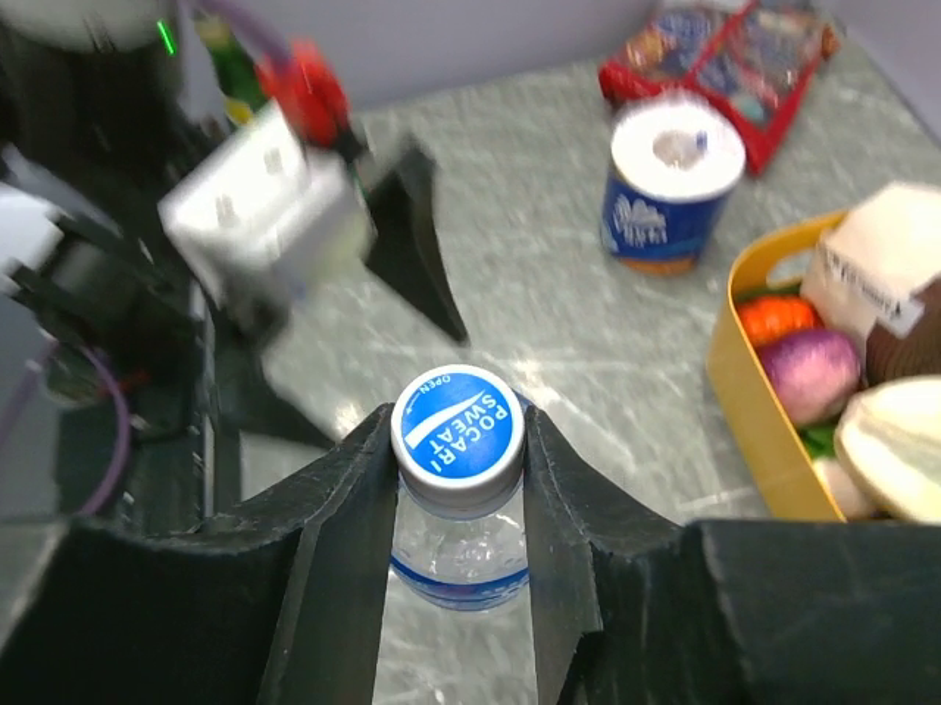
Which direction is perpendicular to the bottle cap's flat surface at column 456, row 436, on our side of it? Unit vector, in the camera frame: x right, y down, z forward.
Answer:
(-0.05, -0.49, -0.87)
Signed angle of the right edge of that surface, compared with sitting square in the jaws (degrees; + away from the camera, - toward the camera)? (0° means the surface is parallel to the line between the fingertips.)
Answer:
-1
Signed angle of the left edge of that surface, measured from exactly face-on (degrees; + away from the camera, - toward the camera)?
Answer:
4
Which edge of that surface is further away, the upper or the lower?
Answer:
upper
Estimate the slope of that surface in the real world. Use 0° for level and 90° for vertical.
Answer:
4 degrees
